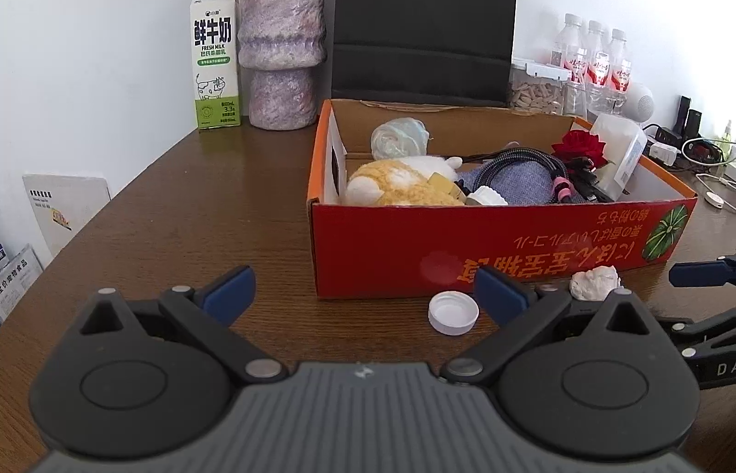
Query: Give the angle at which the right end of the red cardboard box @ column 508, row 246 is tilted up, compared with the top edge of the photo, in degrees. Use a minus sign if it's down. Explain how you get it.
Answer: Ends: right column 698, row 218; left column 310, row 257
Result: 6
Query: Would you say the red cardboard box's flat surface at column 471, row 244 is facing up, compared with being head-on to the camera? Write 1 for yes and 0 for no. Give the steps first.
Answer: Normal (right, down, forward): [0.06, 0.63, -0.77]
Result: 0
